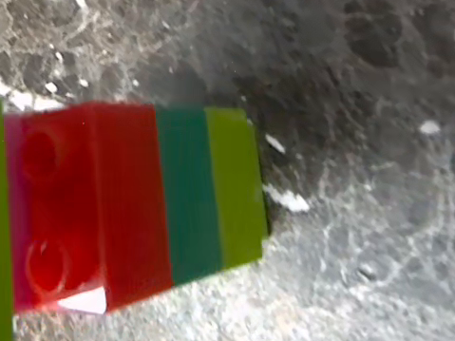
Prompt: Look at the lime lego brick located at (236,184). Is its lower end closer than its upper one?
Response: No

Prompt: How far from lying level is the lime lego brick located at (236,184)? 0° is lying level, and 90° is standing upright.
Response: 8°

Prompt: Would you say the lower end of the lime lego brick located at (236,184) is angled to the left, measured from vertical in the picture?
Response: No

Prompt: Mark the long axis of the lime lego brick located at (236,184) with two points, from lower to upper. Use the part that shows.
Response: (248,266) and (224,106)

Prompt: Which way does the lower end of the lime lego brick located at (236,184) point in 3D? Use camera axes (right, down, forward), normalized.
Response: (0.14, 0.98, 0.15)

